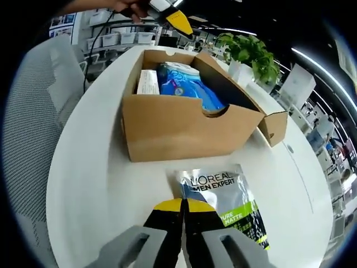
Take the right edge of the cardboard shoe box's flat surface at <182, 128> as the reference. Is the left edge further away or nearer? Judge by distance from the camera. Nearer
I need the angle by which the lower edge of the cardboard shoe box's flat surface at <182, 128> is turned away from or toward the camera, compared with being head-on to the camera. 46 degrees away from the camera
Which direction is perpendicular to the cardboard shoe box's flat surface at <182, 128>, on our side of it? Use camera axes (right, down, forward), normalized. (0.21, 0.73, -0.65)
